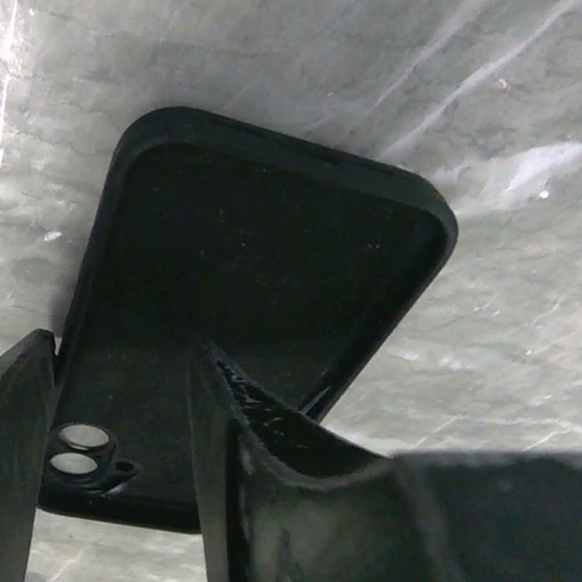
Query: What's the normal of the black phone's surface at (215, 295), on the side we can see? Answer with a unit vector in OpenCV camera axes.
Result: x=0.13, y=0.67, z=-0.73
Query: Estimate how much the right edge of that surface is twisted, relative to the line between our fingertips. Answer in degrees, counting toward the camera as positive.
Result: 3
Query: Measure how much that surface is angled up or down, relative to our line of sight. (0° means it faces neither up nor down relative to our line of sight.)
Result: down by 43 degrees
